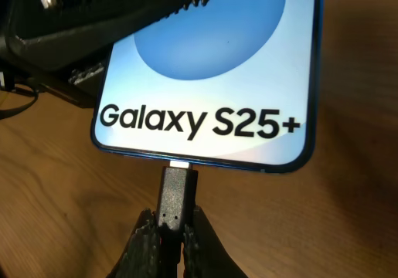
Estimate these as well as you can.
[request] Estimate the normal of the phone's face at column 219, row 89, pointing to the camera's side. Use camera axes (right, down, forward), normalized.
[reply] [-0.23, -0.25, -0.94]
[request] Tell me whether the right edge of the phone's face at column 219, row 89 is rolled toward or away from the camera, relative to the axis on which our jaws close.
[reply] toward the camera
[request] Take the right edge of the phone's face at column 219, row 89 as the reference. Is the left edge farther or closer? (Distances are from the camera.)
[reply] farther
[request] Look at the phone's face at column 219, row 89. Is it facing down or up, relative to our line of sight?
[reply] up
